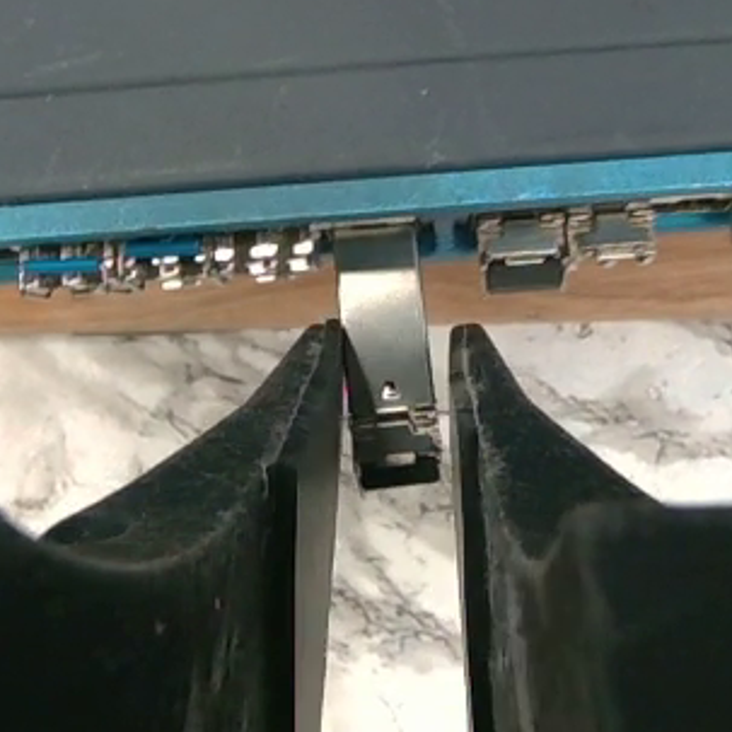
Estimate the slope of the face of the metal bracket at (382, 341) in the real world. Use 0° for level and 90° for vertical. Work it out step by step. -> Normal (right, down, forward): x=-0.12, y=0.04, z=-0.99
Up: x=-0.10, y=-0.06, z=-0.99
Result: 6°
